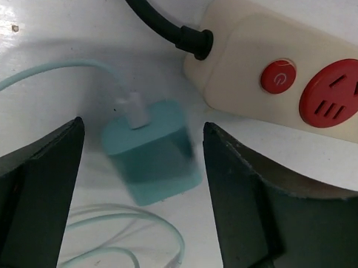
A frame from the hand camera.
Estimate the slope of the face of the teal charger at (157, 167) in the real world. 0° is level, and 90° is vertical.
5°
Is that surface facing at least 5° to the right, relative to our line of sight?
yep
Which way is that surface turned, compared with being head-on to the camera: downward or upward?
down
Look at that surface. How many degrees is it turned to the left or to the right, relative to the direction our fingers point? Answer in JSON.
{"direction": "right", "degrees": 14}
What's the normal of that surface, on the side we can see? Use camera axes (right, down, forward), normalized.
[0.27, 0.52, -0.81]
